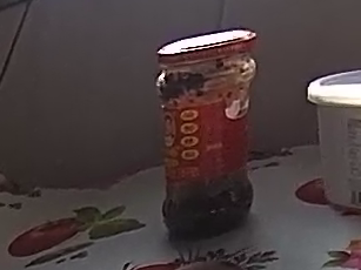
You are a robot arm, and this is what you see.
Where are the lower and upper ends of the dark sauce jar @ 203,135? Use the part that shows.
206,237 and 208,33
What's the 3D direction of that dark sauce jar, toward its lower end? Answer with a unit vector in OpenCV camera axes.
x=0.10, y=0.97, z=0.22
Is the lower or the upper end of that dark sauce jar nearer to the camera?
upper
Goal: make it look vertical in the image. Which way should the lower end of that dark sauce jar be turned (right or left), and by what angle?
turn it right by 1 degree
